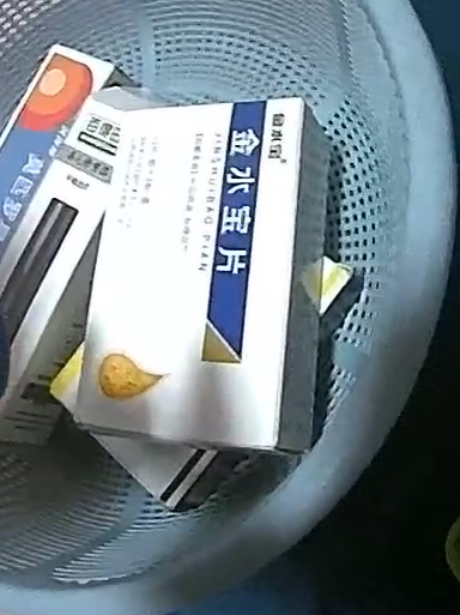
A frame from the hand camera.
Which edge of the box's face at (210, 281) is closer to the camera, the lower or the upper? lower
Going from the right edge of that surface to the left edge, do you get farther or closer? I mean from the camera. farther
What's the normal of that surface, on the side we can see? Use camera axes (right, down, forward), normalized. [-0.38, -0.20, -0.90]
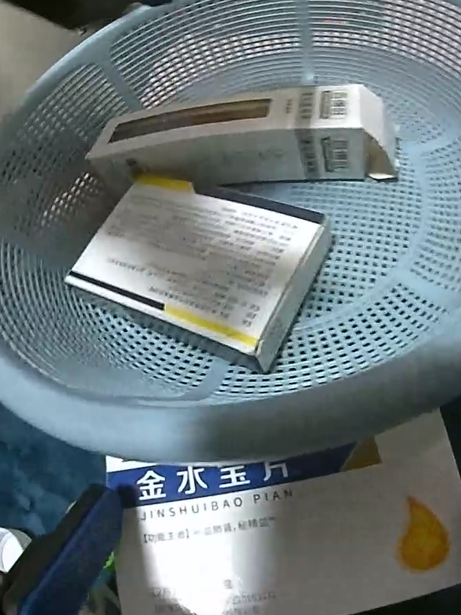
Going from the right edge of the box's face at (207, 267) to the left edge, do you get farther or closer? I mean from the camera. farther
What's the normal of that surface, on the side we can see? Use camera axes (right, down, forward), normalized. [-0.28, -0.46, -0.84]
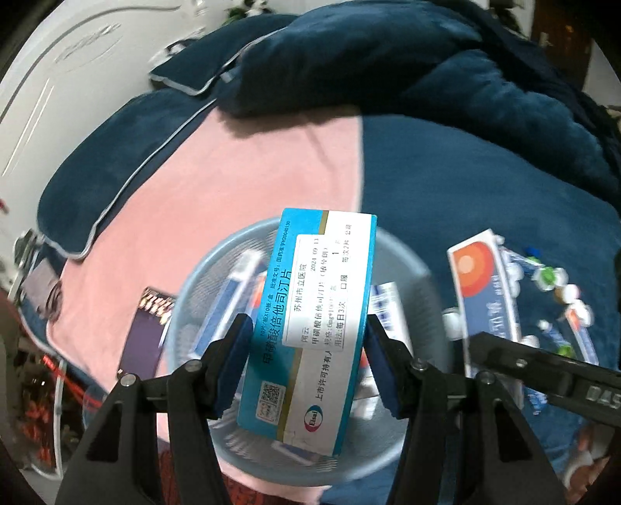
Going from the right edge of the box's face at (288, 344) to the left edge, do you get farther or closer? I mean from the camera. farther
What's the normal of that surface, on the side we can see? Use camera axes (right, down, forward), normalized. [-0.25, -0.37, -0.89]
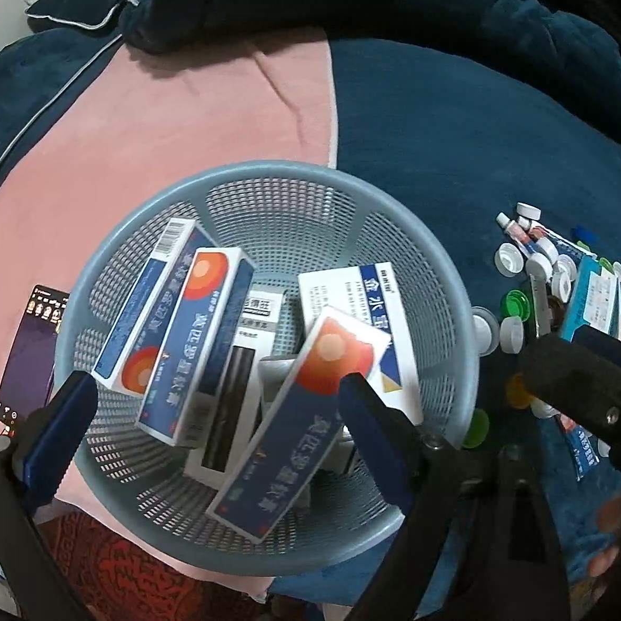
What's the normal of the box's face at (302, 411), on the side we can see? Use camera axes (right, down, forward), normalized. [-0.09, -0.09, -0.99]
